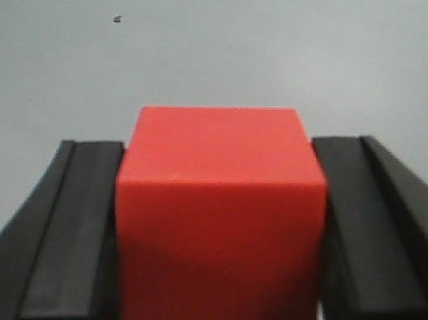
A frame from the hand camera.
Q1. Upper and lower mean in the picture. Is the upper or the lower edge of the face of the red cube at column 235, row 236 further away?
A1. Lower

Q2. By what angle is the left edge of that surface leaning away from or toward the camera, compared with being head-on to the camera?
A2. 0 deg

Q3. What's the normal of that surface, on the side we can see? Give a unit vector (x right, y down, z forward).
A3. [-0.02, 0.61, -0.79]

